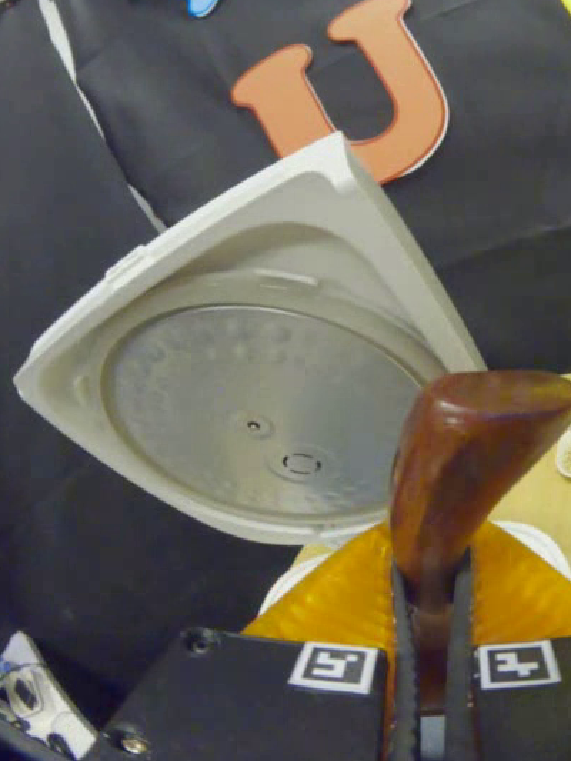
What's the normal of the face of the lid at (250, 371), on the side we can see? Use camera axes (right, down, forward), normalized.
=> [-0.18, 0.67, -0.72]
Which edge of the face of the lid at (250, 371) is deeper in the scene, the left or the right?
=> Left.
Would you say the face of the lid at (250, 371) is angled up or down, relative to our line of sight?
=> Down.
